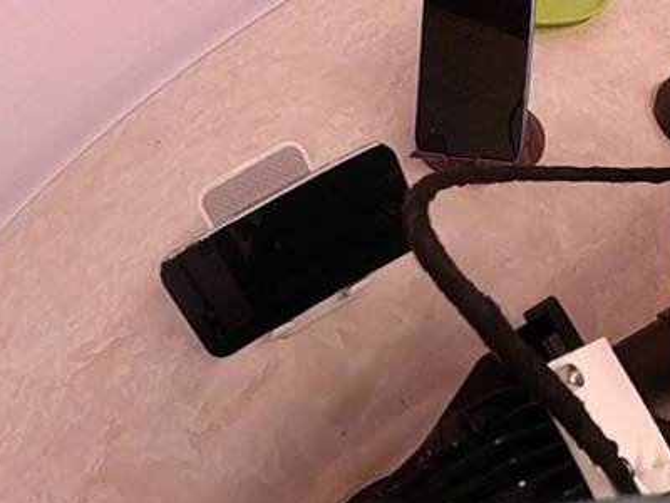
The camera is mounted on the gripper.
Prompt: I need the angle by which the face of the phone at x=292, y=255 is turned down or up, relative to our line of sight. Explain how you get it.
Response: Normal (right, down, forward): (0.31, 0.29, -0.91)
Result: Down by 18 degrees.

